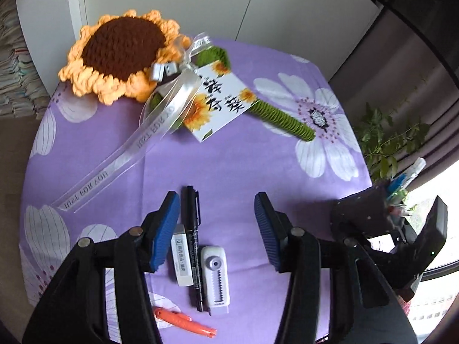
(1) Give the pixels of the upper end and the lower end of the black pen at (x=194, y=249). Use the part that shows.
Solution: (x=191, y=185) and (x=200, y=311)
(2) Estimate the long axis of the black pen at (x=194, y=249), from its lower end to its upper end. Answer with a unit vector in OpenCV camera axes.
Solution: (-0.11, -0.93, 0.36)
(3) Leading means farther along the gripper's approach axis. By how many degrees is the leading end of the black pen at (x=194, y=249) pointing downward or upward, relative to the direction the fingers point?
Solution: 46 degrees upward
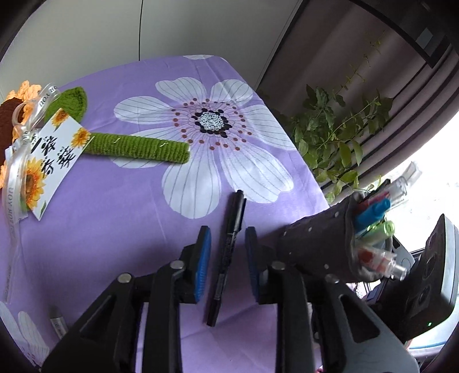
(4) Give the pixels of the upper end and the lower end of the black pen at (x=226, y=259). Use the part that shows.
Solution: (x=241, y=190) and (x=209, y=326)
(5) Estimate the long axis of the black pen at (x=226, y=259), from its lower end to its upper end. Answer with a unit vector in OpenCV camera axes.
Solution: (0.22, -0.87, 0.44)
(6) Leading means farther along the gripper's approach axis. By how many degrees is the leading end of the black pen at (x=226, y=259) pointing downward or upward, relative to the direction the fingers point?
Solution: 48 degrees upward
